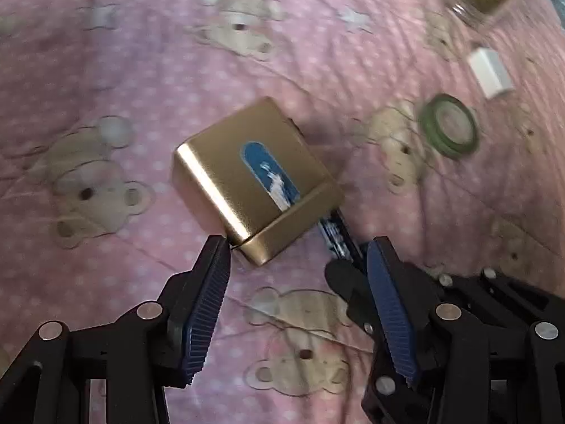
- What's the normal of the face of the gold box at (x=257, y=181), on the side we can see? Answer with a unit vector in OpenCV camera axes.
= x=0.30, y=-0.18, z=-0.94
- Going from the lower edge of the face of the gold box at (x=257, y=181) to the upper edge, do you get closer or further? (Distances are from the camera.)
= further
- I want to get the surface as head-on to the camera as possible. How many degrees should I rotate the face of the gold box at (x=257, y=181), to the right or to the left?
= turn it 14 deg left
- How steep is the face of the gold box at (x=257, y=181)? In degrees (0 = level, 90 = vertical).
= 1 deg
